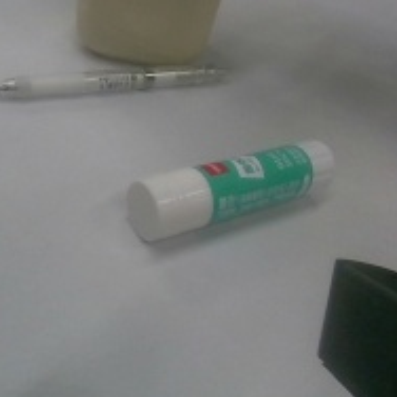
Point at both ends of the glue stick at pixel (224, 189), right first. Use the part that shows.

(333, 160) and (128, 215)

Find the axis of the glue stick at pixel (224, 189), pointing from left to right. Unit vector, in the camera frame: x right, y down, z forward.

[0.79, -0.21, 0.58]

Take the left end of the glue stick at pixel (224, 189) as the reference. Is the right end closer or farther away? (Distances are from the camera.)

Farther away

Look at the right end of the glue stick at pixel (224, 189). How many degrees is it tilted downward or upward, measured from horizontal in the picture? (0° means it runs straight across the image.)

15 deg upward

